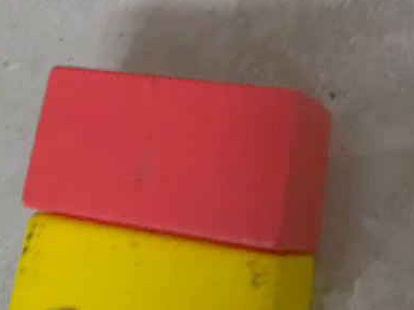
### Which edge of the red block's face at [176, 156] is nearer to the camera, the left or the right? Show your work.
Normal (right, down, forward): (-0.37, -0.11, -0.92)
Result: The right edge

